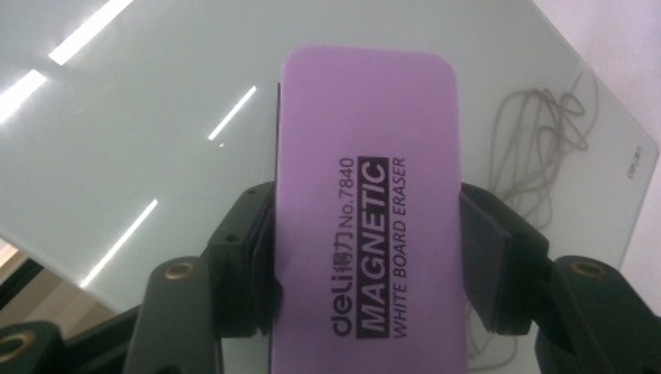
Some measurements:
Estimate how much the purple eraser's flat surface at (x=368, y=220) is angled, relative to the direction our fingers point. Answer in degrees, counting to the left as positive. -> -8
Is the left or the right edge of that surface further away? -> Right
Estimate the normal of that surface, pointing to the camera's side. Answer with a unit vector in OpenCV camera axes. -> [0.12, -0.16, -0.98]
